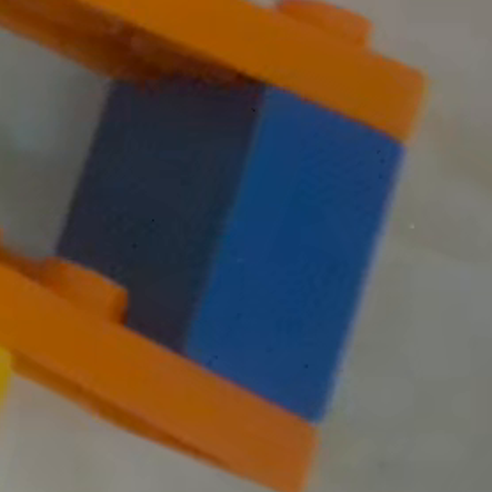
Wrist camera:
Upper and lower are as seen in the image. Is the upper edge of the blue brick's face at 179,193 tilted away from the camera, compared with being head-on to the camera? yes
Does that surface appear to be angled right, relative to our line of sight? no
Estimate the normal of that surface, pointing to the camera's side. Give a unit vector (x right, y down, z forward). x=-0.75, y=-0.40, z=-0.52
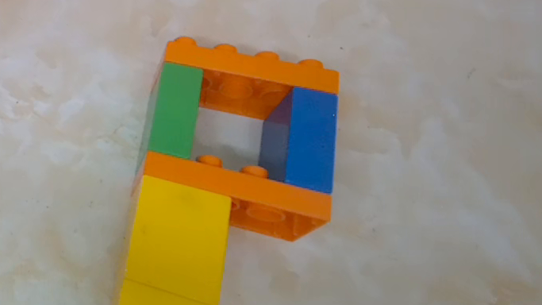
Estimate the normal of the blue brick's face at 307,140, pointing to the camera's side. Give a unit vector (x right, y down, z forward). x=0.32, y=-0.41, z=-0.86
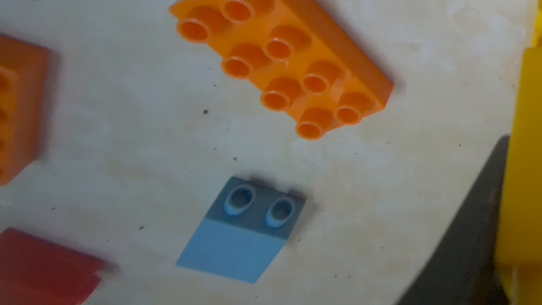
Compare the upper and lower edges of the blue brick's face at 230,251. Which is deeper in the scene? the lower edge
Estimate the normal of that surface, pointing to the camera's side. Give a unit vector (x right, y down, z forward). x=-0.37, y=0.77, z=-0.51
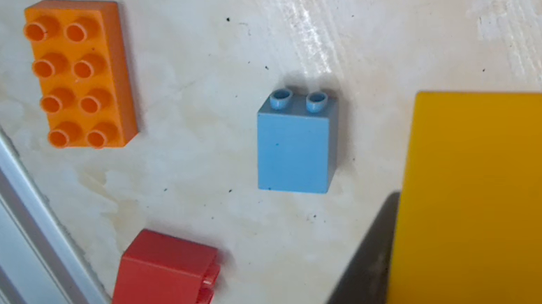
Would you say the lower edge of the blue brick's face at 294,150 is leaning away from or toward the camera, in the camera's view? away from the camera
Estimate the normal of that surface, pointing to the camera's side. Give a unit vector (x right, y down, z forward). x=-0.34, y=0.57, z=-0.75
